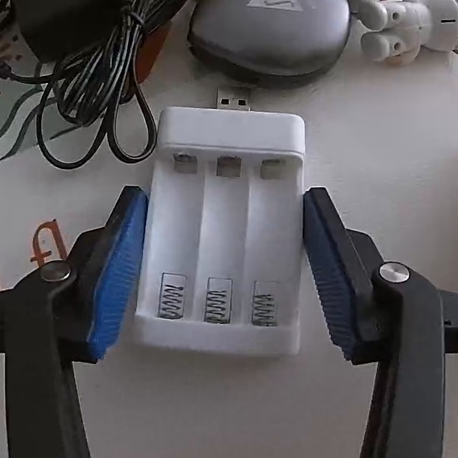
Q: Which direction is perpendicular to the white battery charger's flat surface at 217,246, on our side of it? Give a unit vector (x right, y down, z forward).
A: x=0.02, y=-0.15, z=-0.99
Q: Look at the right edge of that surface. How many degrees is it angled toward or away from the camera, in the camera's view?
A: 0°
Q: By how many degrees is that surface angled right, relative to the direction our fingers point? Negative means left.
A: -1
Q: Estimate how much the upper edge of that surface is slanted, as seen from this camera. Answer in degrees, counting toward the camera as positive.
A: -6
